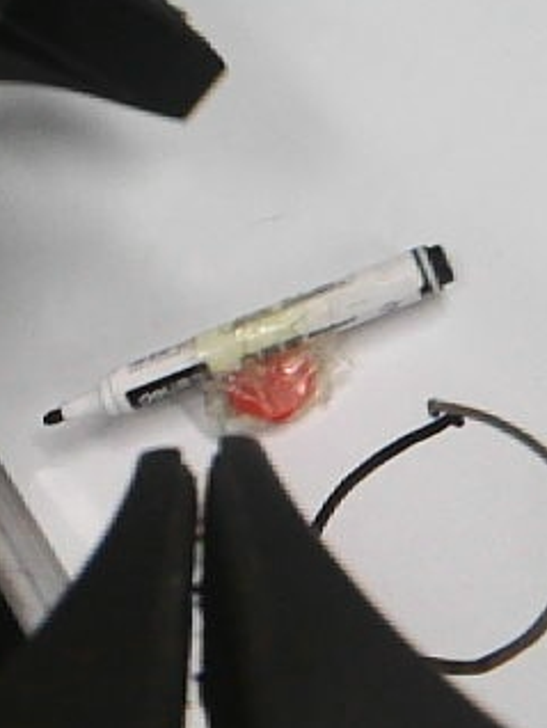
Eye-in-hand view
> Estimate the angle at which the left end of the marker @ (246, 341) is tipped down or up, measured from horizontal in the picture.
22° down.
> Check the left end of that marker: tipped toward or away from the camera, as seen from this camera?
Away from the camera.
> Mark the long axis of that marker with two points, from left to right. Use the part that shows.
(44, 422) and (447, 261)
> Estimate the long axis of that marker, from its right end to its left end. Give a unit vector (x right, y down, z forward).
x=-0.92, y=0.36, z=0.13
